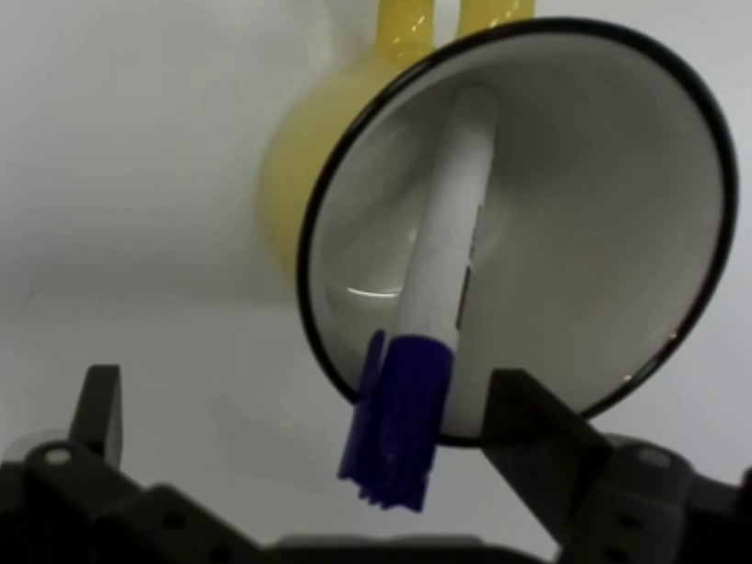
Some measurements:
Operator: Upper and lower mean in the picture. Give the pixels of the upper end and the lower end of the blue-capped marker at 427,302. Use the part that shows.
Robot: 483,88 and 374,504
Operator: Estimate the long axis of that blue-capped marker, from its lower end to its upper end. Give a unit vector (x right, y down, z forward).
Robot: x=0.23, y=-0.79, z=0.57
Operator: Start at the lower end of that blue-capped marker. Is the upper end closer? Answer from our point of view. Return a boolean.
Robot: false
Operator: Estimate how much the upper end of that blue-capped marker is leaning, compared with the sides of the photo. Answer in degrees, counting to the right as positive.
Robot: 15
